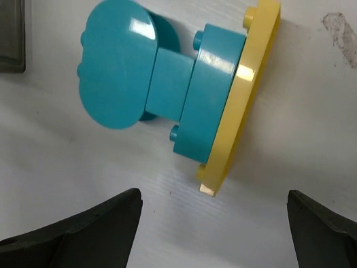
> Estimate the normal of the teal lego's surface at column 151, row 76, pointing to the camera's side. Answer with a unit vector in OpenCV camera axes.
x=-0.34, y=0.19, z=-0.92
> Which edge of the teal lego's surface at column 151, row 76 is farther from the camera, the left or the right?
The left edge.
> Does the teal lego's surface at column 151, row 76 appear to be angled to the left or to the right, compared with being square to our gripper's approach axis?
To the left.
